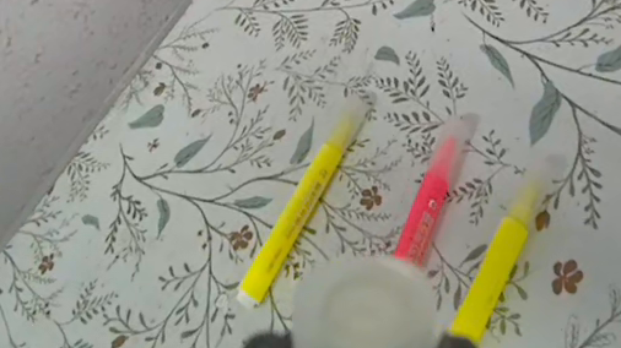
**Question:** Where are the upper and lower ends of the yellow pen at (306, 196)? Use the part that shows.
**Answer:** (362, 98) and (247, 301)

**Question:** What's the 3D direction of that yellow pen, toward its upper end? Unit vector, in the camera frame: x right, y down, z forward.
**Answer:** [0.51, -0.82, 0.25]

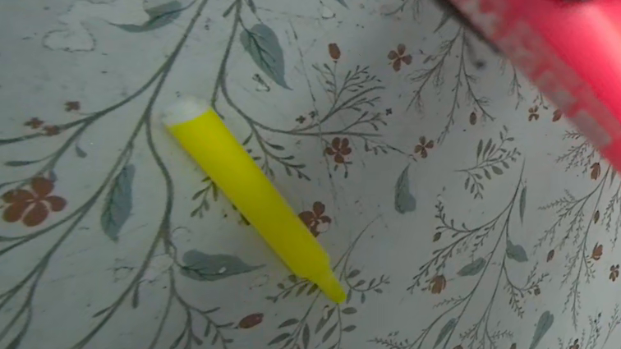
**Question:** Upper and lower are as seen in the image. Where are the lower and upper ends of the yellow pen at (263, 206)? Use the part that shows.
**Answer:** (345, 300) and (170, 100)

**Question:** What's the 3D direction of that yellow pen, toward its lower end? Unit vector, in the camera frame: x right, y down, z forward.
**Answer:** [0.49, 0.75, 0.44]

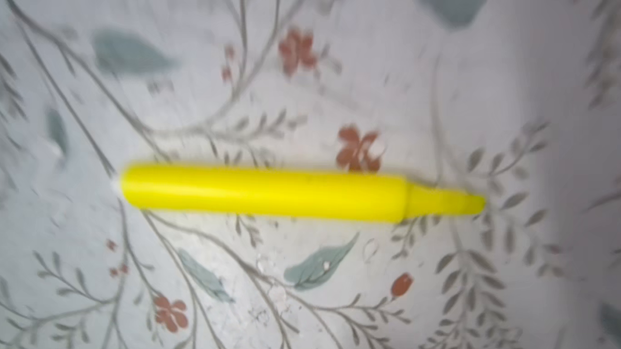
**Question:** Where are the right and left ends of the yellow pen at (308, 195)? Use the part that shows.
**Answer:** (485, 207) and (118, 183)

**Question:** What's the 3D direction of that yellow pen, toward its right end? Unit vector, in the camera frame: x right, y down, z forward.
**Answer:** [0.99, 0.05, -0.10]

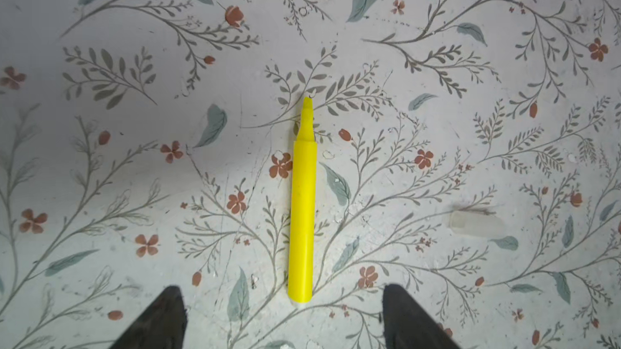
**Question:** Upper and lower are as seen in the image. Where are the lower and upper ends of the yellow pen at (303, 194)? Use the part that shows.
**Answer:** (299, 303) and (306, 97)

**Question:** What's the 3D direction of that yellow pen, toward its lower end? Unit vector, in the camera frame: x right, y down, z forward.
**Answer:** [-0.04, 1.00, 0.09]

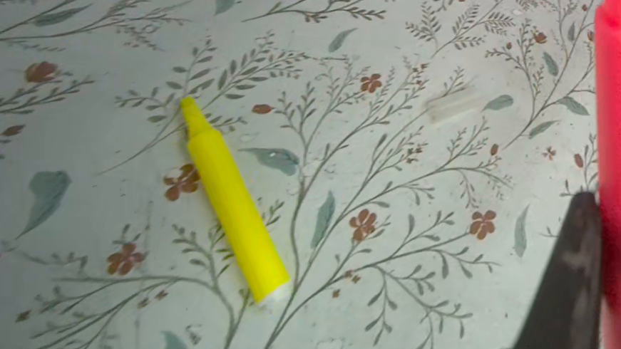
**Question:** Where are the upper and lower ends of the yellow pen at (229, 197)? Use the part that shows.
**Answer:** (183, 98) and (276, 297)

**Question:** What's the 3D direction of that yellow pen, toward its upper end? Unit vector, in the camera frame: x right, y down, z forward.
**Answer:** [-0.48, -0.83, 0.28]

